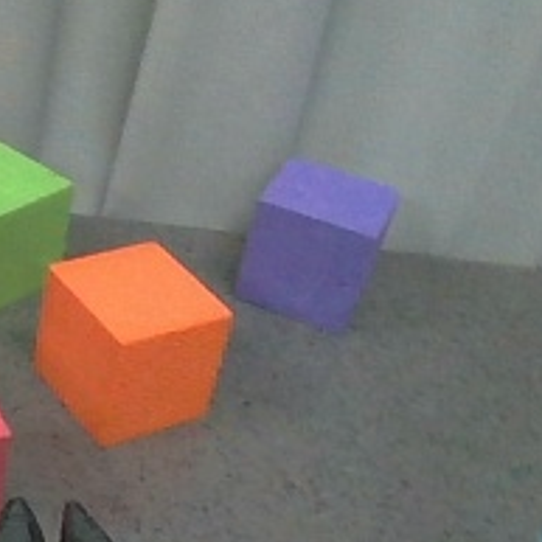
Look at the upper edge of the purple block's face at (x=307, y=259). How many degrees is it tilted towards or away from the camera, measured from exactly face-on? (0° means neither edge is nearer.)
28° towards
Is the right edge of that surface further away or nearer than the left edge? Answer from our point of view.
nearer
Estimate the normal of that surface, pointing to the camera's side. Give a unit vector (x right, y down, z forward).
(-0.30, 0.46, -0.84)
